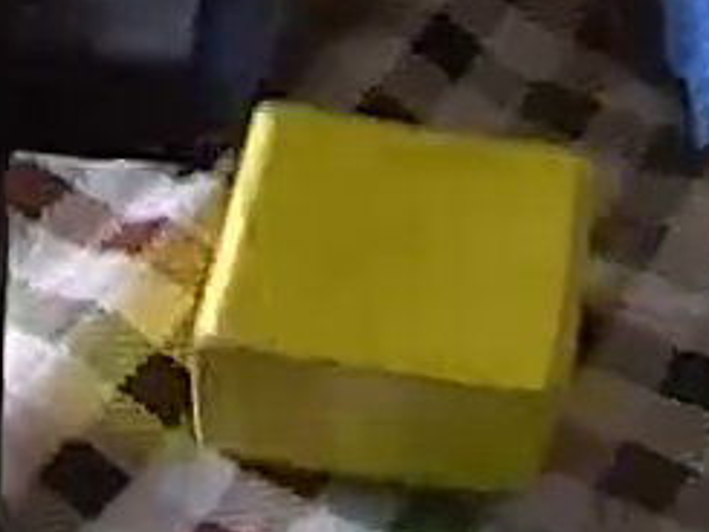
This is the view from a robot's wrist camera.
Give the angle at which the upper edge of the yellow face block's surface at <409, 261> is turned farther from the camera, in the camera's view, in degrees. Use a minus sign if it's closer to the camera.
31
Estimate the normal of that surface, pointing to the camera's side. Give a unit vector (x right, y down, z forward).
(0.05, -0.51, -0.86)
